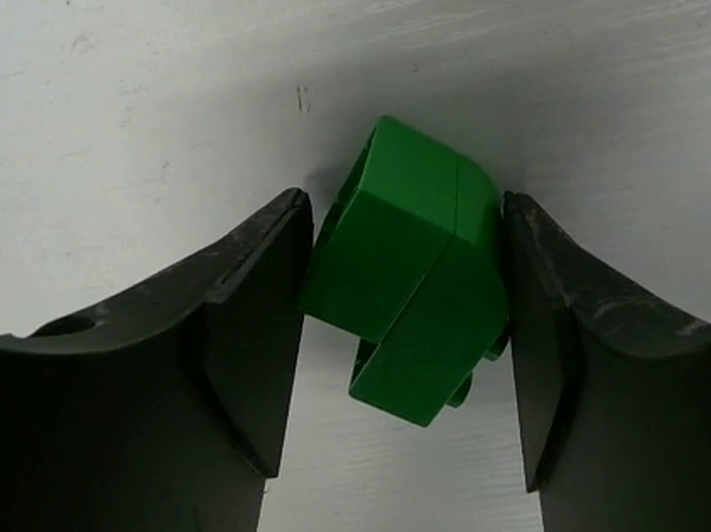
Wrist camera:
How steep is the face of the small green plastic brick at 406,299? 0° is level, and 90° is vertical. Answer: 5 degrees
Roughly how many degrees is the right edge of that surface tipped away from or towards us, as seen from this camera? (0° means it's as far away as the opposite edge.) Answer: 6 degrees towards us
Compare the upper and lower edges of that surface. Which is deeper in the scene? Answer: The lower edge
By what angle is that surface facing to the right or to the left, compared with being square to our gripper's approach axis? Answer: 3 degrees to the left
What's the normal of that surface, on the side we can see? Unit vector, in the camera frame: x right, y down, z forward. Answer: (-0.16, 0.54, -0.83)
